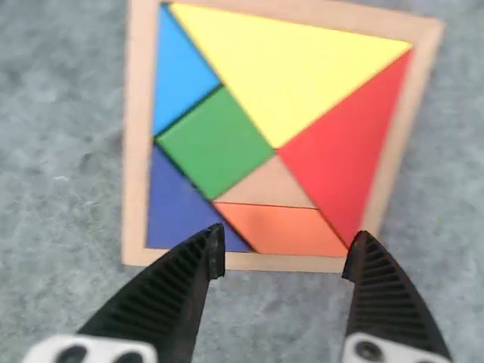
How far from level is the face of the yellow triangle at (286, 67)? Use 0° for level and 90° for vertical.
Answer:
1 degree.
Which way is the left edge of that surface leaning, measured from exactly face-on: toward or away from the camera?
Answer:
Toward.
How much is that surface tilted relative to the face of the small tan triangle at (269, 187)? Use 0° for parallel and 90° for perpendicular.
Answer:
2 degrees.
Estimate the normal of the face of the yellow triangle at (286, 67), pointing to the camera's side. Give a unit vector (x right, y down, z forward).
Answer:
[0.18, 0.34, -0.92]
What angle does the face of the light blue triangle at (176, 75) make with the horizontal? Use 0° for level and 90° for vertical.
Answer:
2 degrees.
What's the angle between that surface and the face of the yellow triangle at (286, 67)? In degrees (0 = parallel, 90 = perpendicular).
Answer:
1 degree.
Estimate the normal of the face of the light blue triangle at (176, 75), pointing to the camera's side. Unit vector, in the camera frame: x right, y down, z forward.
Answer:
[0.16, 0.34, -0.93]
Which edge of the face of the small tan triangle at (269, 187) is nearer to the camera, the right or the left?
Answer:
Left.
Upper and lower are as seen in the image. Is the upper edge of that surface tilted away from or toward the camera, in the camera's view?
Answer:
Toward.
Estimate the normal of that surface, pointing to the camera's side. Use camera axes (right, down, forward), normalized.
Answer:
[0.21, 0.35, -0.91]
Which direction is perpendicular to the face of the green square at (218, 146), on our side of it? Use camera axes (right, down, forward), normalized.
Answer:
[0.17, 0.36, -0.92]
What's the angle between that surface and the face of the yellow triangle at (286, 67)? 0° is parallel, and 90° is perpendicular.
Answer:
2 degrees.
